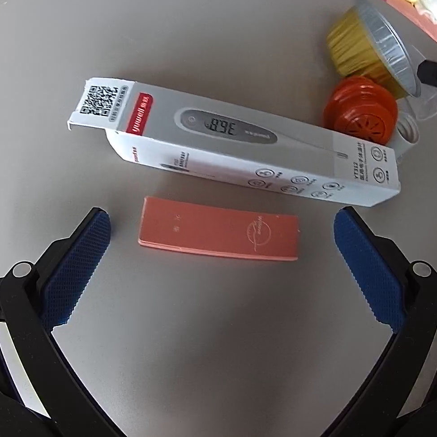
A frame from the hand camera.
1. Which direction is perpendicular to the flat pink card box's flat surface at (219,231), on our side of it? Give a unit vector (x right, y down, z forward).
(0.19, -0.17, -0.97)
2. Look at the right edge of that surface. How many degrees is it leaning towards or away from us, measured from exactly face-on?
Away by 11°
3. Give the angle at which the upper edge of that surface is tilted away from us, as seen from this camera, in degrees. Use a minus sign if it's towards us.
7
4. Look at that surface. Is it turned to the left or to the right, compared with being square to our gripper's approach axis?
Right
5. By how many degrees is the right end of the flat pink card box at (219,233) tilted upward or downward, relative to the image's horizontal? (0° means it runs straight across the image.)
Down by 7°
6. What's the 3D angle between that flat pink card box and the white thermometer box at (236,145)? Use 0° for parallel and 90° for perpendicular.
4°
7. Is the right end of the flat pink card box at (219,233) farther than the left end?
Yes
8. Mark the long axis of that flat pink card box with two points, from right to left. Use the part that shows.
(299,241) and (140,220)
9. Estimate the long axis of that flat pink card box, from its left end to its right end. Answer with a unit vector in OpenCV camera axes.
(0.98, 0.14, 0.17)
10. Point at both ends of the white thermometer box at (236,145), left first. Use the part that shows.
(71,103) and (401,186)
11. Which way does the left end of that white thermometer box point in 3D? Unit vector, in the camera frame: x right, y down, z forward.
(-0.97, -0.21, -0.15)
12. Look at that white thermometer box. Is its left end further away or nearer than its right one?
Nearer
